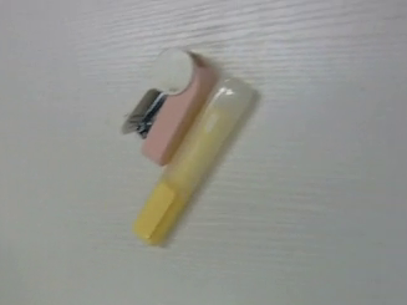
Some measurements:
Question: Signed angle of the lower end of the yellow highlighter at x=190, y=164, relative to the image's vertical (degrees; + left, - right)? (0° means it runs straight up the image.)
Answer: 32

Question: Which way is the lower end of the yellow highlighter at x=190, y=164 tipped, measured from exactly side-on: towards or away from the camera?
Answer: away

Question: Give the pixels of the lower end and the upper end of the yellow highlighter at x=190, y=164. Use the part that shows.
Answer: x=143, y=240 and x=242, y=81

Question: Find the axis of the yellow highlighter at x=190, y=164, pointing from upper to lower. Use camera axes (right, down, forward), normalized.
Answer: x=-0.52, y=0.83, z=0.18

